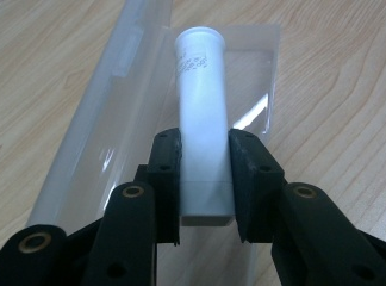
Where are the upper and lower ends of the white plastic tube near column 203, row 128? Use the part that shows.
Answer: column 197, row 27 and column 209, row 225
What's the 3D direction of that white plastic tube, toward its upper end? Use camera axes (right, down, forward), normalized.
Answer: x=-0.04, y=-0.94, z=0.34
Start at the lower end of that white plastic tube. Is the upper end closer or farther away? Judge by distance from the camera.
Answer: Farther away.
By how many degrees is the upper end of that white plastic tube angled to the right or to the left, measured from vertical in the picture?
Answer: To the left by 3 degrees.
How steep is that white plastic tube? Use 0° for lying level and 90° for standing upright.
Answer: 6 degrees.
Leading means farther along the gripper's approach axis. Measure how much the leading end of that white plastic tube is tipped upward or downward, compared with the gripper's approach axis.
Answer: Upward by 52 degrees.
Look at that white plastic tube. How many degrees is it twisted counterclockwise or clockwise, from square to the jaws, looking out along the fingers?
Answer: Counterclockwise by 2 degrees.
